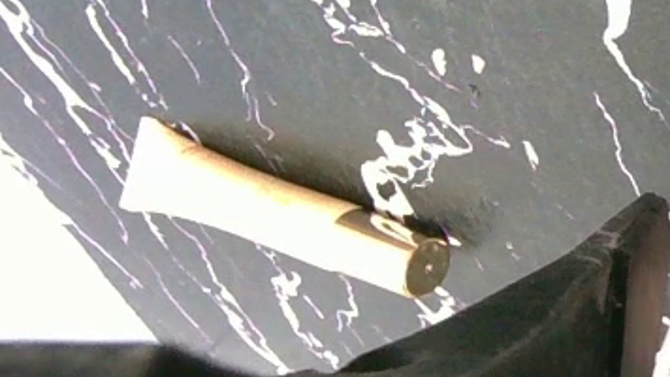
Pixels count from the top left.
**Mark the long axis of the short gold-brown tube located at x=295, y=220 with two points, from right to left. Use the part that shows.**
x=445, y=275 and x=117, y=156

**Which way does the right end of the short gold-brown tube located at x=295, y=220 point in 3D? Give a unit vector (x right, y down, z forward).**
x=0.63, y=0.25, z=-0.73

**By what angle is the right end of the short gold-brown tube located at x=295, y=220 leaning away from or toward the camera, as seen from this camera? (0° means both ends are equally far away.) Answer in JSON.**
{"direction": "toward", "degrees": 50}

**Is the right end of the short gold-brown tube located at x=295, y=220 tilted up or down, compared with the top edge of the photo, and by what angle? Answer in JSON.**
{"direction": "down", "degrees": 20}

